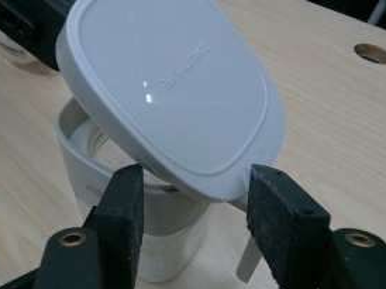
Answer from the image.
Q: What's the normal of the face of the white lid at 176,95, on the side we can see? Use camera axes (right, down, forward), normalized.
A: (0.53, -0.24, -0.81)
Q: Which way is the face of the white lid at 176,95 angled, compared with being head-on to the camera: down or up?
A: up
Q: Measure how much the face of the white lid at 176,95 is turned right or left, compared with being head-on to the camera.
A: right by 32 degrees
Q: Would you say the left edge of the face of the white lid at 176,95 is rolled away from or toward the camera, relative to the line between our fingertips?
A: toward the camera
